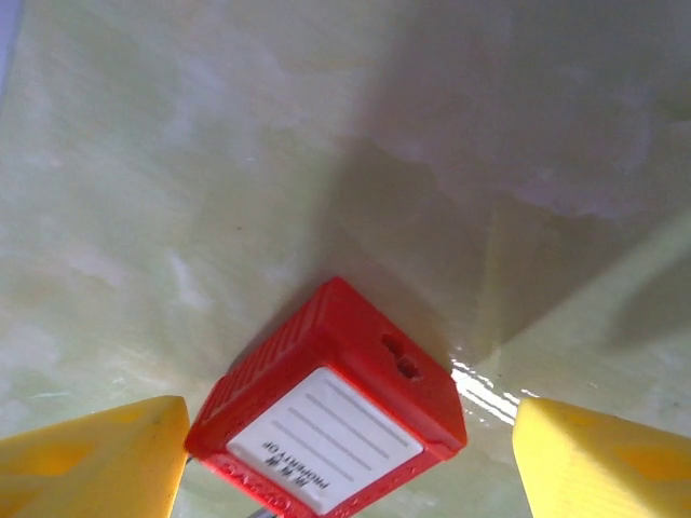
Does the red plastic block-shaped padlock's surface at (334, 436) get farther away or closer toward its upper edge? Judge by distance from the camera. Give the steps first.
Normal (right, down, forward): (-0.08, 0.39, -0.92)
Result: closer
